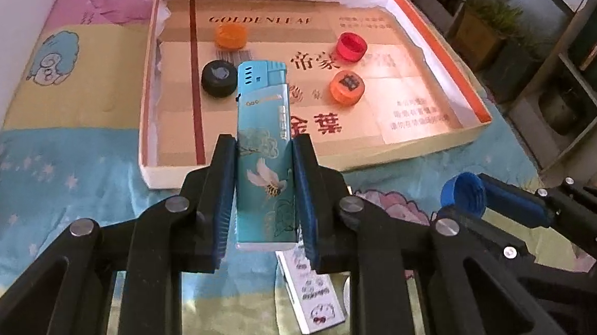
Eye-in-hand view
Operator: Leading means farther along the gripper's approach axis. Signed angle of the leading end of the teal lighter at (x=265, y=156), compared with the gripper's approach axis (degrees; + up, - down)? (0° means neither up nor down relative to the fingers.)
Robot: 39
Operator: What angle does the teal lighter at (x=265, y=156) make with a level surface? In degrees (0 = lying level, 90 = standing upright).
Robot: 11 degrees
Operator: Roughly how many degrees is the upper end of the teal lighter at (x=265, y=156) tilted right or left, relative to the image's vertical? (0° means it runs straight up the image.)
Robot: left by 1 degree
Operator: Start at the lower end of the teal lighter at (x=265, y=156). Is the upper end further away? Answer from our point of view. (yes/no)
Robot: yes
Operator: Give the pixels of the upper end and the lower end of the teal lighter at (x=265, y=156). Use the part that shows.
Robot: (x=264, y=60) and (x=266, y=251)
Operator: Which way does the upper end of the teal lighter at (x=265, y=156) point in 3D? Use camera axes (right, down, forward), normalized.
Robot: [-0.06, -0.96, 0.28]
